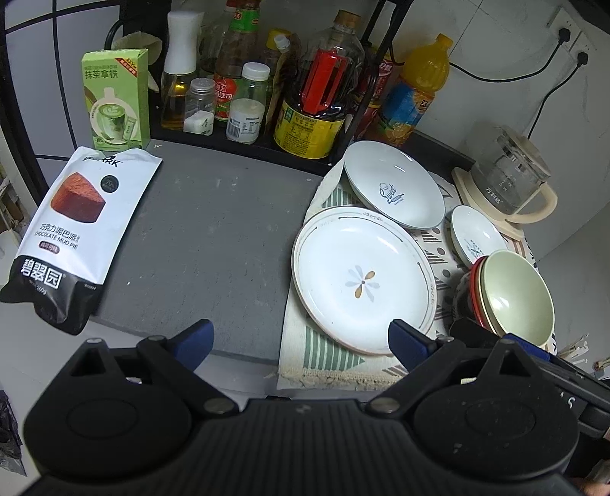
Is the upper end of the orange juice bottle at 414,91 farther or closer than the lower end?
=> Closer
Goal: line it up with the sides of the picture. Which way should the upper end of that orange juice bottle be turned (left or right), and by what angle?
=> Turn it 30 deg left
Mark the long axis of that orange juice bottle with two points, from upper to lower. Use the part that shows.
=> 446,36 and 381,148
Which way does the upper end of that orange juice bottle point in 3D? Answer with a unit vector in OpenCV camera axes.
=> [0.32, -0.60, -0.74]
